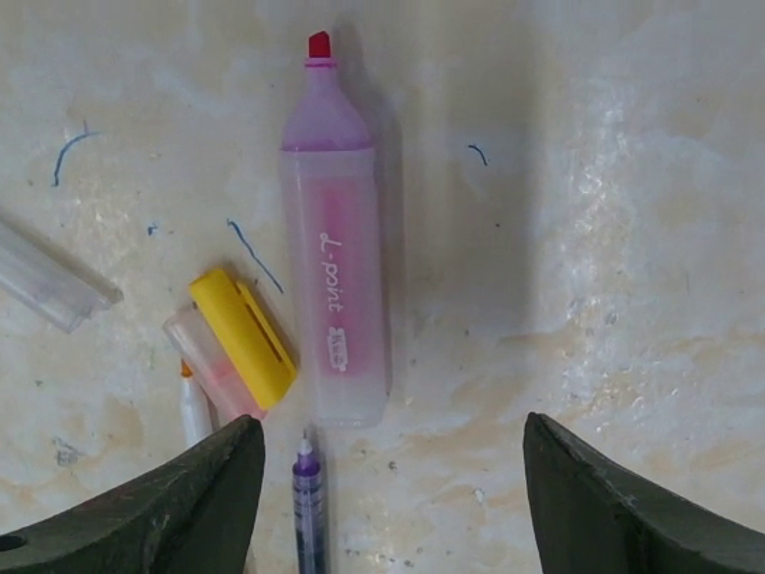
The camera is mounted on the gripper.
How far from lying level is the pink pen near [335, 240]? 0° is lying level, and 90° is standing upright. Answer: 2 degrees
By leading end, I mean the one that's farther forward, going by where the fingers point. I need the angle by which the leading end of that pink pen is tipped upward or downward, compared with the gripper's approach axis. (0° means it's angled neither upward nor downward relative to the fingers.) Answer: 64 degrees upward
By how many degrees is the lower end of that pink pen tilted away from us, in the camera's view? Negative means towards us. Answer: 15
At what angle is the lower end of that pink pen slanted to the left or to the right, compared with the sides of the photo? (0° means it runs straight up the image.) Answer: 4 degrees to the right
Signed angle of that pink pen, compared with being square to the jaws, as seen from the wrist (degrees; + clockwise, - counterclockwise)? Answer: -2
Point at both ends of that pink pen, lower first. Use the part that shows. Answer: [350, 428] and [320, 33]
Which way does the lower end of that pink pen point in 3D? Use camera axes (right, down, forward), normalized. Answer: x=0.04, y=0.95, z=0.32
